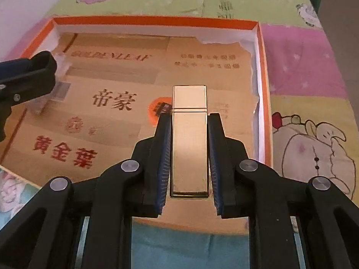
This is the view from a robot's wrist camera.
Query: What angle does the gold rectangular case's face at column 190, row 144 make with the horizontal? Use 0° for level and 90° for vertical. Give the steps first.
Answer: Normal (right, down, forward): (-0.09, -0.31, -0.95)
Up: (-0.08, -0.48, -0.87)
Result: 11°
